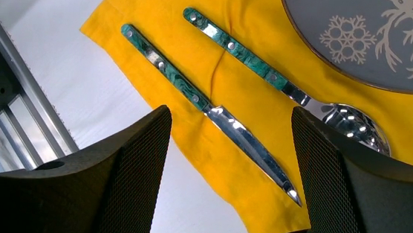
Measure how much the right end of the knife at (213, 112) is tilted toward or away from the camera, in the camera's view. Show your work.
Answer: Ends: right (306, 199); left (122, 26)
Axis, left to right (right, down, forward): [0.72, 0.68, -0.12]
Result: toward by 8°
